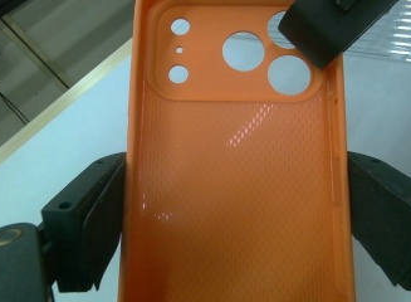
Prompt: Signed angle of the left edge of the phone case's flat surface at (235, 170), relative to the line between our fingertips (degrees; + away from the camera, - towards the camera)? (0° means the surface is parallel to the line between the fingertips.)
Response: 0

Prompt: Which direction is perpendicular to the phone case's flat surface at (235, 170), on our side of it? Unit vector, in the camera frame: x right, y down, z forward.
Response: [-0.01, -0.14, -0.99]

